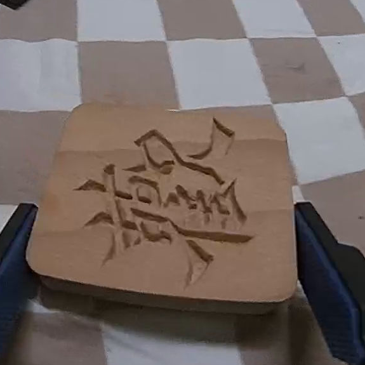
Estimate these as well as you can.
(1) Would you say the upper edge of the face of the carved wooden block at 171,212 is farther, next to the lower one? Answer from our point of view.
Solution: Yes.
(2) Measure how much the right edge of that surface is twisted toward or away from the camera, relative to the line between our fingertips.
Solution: Away by 2°.
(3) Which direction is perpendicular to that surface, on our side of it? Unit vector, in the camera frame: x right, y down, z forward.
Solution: x=0.09, y=-0.54, z=-0.84
